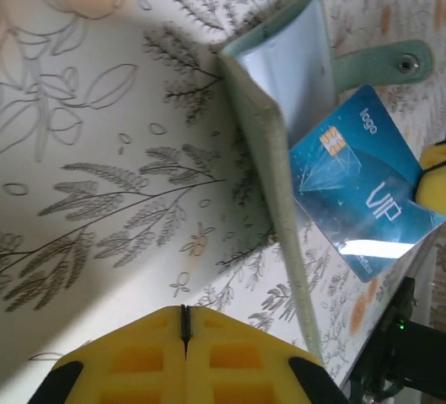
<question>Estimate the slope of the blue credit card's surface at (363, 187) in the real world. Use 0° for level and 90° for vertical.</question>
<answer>35 degrees</answer>
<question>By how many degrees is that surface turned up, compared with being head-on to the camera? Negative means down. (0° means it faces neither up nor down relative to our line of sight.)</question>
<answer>-15</answer>
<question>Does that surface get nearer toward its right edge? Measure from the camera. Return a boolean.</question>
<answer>false</answer>
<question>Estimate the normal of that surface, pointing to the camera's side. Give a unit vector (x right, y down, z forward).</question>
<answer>(0.28, 0.24, -0.93)</answer>
